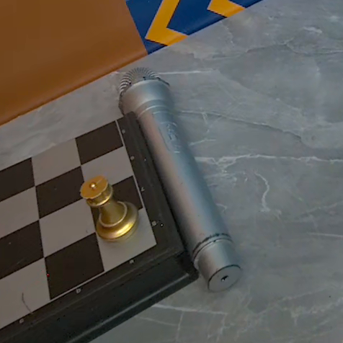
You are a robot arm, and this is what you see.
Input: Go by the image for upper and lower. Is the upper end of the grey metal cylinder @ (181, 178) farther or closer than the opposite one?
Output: Farther
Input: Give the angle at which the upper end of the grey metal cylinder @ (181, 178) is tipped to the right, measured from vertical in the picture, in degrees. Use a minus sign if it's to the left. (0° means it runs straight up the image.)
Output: -23
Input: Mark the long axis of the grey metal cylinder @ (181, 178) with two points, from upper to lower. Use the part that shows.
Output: (135, 67) and (227, 288)
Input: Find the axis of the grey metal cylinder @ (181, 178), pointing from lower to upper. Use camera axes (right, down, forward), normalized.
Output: x=-0.29, y=-0.69, z=0.66
